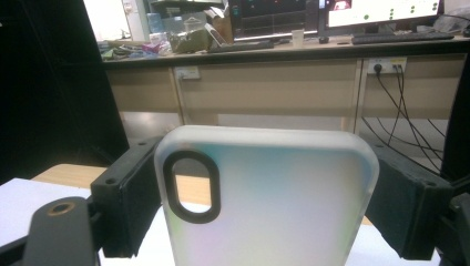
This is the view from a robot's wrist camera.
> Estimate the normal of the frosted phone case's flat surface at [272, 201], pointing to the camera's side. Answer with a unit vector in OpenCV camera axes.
(-0.07, 0.40, -0.91)
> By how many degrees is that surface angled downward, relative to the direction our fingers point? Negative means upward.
6
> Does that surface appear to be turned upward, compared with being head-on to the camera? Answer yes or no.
no
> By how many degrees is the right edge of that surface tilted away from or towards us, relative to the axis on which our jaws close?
5° towards us
